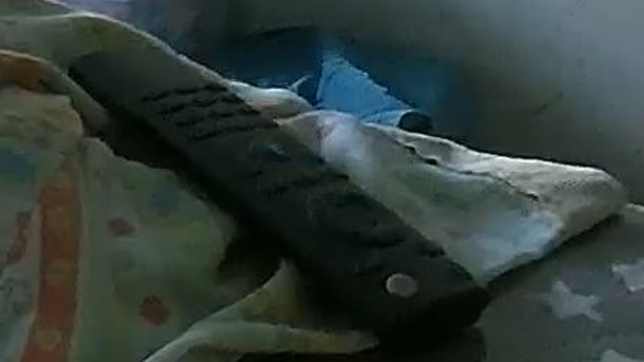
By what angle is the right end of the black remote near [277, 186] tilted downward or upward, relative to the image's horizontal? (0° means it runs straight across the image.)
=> Downward by 39°.
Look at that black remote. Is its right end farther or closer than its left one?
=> Closer.
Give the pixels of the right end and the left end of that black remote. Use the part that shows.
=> [456, 341] and [91, 42]
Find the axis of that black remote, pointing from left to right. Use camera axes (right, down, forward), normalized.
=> x=0.63, y=0.51, z=-0.59
